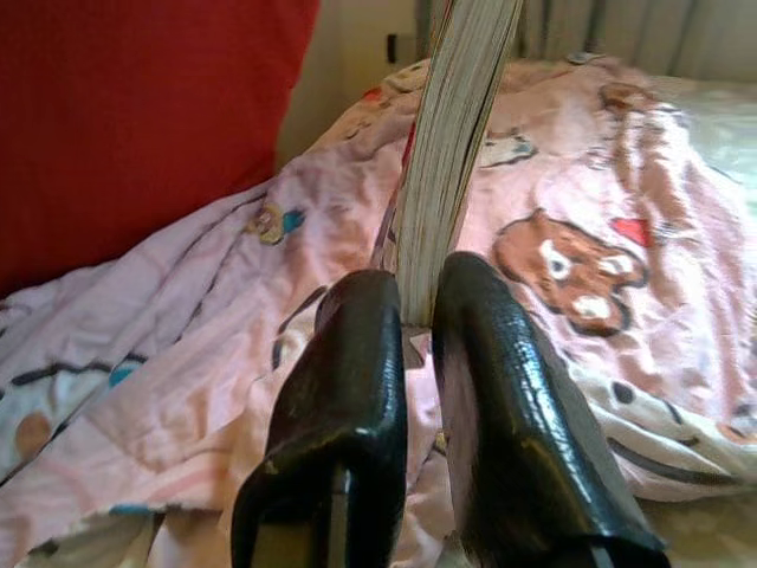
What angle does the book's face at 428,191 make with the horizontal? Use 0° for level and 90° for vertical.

57 deg.

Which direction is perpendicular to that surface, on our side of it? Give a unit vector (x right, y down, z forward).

[0.01, 0.15, -0.99]

